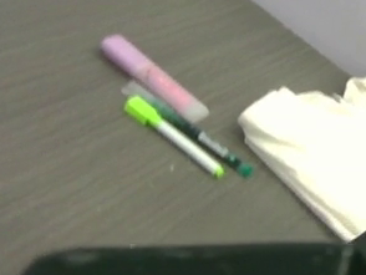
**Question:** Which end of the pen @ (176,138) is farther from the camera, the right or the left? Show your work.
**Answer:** Ends: right (222,174); left (127,100)
Axis, left to right (right, down, forward): [0.71, 0.64, -0.30]
Result: Left.

